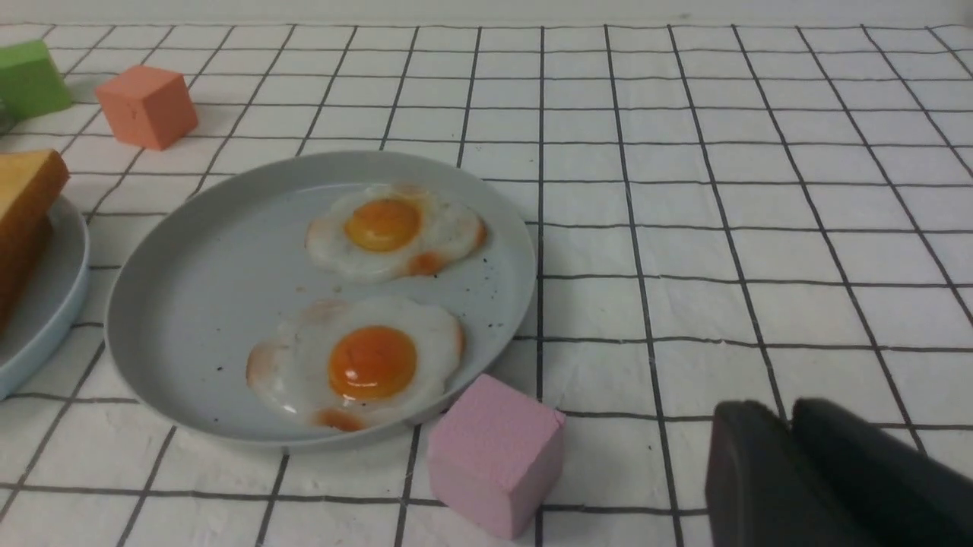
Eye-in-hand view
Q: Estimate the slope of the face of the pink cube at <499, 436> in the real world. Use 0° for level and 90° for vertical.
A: 3 deg
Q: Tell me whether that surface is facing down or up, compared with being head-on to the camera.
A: up
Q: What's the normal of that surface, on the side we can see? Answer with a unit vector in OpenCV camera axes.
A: x=-0.07, y=-0.71, z=-0.70
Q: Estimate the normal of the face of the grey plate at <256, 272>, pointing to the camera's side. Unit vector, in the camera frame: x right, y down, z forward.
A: x=-0.10, y=-0.71, z=-0.69
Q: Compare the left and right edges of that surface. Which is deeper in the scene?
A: left
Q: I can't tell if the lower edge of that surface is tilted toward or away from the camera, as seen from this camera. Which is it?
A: toward
